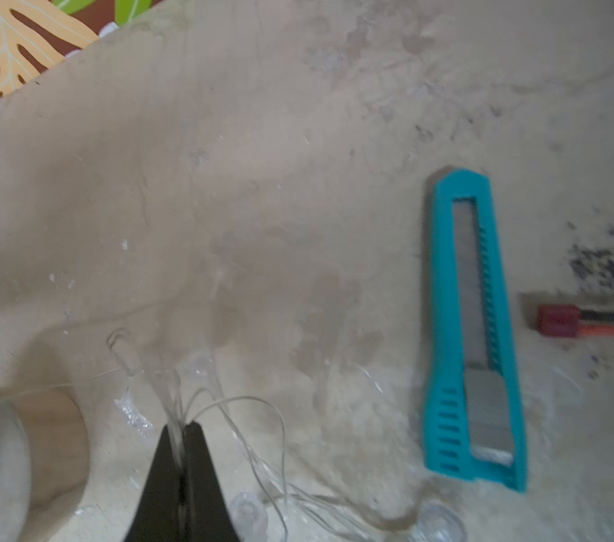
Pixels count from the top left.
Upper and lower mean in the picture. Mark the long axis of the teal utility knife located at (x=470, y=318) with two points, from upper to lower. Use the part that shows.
(x=458, y=170) and (x=483, y=485)
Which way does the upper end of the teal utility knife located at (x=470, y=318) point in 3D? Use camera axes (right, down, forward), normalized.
[0.06, -0.94, 0.32]
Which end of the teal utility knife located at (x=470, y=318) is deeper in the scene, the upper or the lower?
Upper
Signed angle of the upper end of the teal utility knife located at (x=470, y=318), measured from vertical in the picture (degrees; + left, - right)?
5
